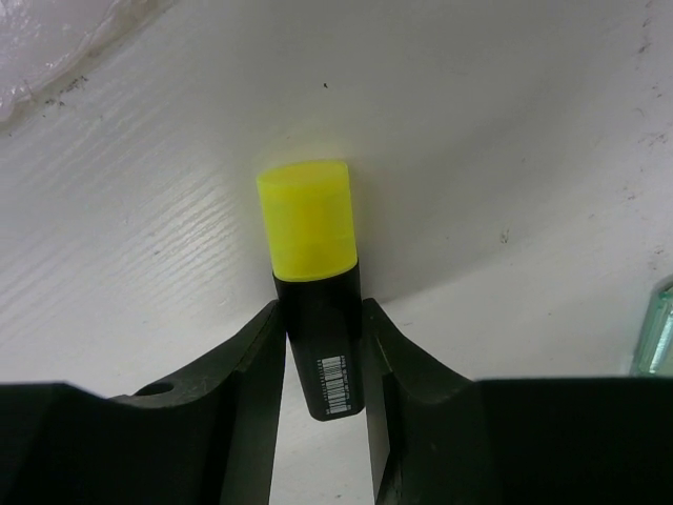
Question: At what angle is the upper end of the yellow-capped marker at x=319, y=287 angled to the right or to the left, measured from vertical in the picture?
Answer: 8° left

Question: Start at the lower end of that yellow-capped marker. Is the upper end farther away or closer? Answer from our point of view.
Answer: closer

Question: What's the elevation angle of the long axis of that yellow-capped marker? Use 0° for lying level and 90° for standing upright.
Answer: 6°

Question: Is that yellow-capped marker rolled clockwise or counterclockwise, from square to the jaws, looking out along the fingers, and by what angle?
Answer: 6° CCW

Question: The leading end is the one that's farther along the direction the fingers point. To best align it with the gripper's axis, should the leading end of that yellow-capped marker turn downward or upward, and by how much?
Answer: turn it 66° down

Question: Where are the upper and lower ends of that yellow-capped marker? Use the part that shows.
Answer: x=301, y=162 and x=338, y=417

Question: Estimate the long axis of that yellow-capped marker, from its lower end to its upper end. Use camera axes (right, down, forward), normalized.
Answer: [-0.10, -0.90, -0.43]

